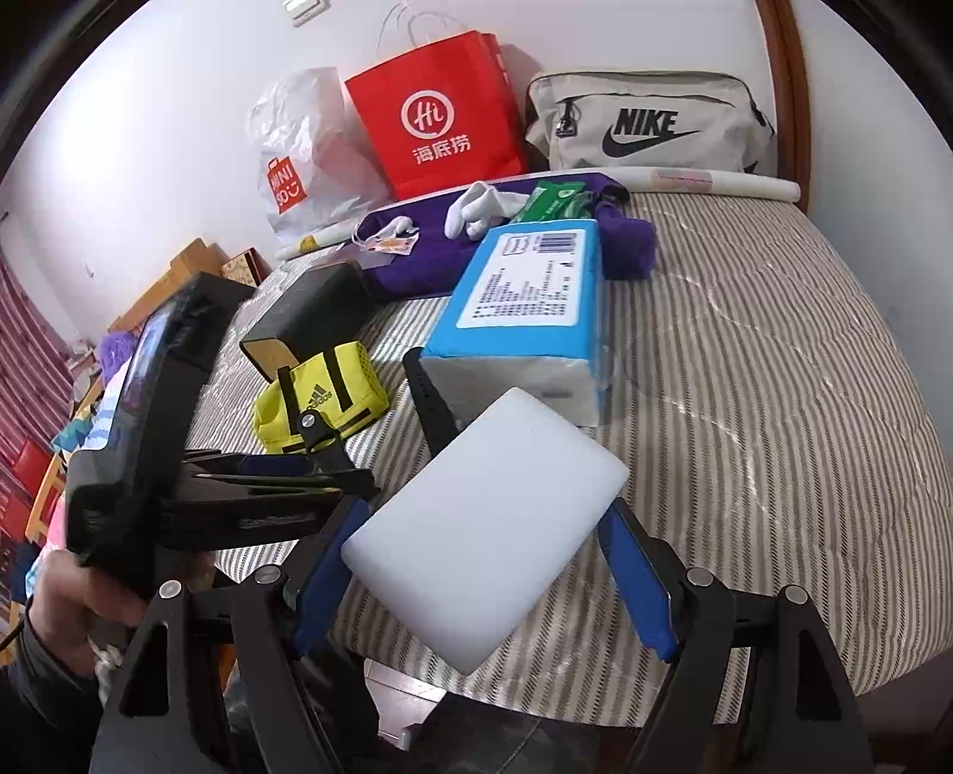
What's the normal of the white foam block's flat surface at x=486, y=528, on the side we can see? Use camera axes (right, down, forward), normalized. x=0.04, y=-0.59, z=-0.81
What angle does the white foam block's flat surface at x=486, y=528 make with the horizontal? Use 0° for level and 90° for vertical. 20°.
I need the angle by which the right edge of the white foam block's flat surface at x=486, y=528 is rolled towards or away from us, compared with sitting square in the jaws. 3° away from us.
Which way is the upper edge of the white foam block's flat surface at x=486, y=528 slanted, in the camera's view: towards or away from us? Away from us.
